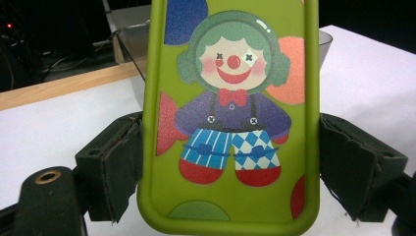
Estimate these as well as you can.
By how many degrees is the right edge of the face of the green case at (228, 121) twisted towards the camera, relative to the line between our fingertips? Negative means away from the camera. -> 1
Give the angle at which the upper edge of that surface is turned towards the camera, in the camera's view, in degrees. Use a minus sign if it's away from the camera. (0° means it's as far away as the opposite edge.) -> -4
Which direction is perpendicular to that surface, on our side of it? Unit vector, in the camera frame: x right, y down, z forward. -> [-0.02, -0.08, -1.00]
